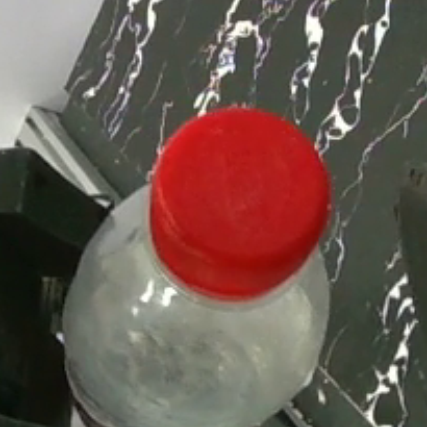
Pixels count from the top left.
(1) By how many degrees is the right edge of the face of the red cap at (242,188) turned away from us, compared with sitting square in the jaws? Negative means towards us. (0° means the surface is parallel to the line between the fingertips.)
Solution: 1
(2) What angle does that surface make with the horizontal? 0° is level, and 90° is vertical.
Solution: 52 deg
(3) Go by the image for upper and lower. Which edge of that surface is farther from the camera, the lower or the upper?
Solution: Upper
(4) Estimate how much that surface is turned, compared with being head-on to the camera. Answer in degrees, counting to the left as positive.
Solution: -4
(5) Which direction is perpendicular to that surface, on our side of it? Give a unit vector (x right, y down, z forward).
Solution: (0.03, -0.25, -0.97)
